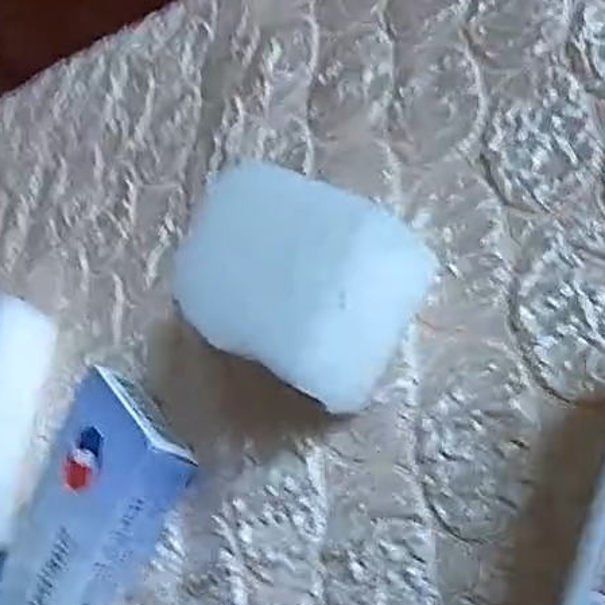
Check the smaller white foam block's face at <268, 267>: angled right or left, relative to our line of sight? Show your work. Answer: Normal (right, down, forward): [-0.59, -0.38, -0.71]
Result: Left.
